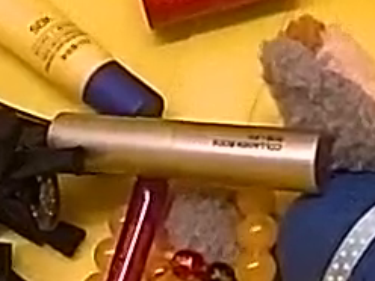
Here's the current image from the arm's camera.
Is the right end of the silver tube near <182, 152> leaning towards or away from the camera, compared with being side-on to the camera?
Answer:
towards
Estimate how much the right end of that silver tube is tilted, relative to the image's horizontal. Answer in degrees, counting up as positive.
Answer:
-6
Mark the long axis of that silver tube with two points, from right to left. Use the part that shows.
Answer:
<320, 166> and <45, 136>
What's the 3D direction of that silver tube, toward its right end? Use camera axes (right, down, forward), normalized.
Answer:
x=0.91, y=0.09, z=-0.41
